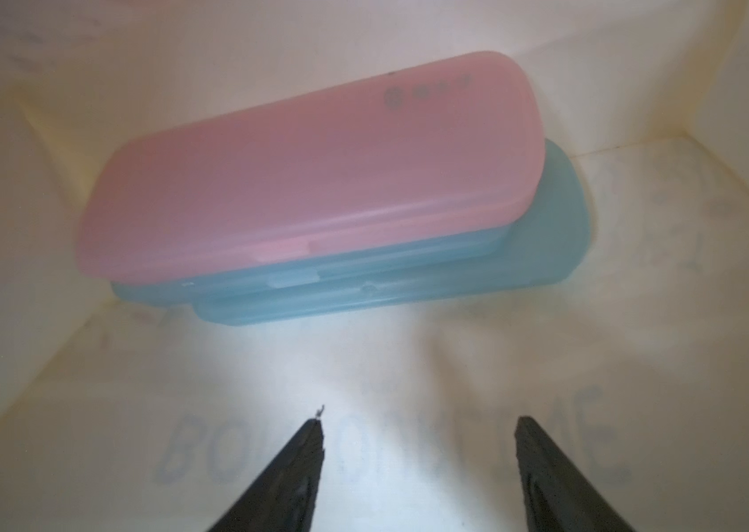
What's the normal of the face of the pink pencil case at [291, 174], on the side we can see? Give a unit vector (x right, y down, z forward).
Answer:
x=-0.32, y=-0.31, z=-0.89
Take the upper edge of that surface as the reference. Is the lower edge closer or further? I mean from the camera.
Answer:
Closer
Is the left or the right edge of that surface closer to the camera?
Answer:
The right edge
